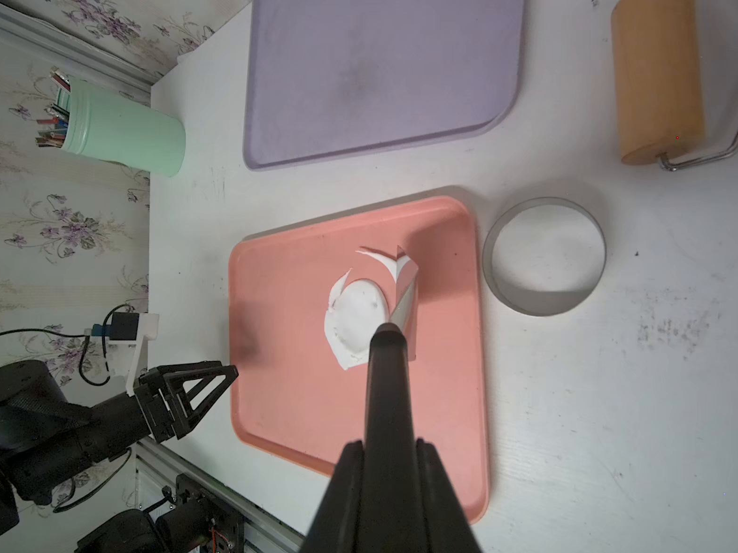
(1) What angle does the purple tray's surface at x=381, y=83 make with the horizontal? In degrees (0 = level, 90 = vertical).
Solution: 0 degrees
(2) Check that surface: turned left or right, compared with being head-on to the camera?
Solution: left
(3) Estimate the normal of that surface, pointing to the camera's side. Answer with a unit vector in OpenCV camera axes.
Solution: x=-0.60, y=-0.03, z=-0.80
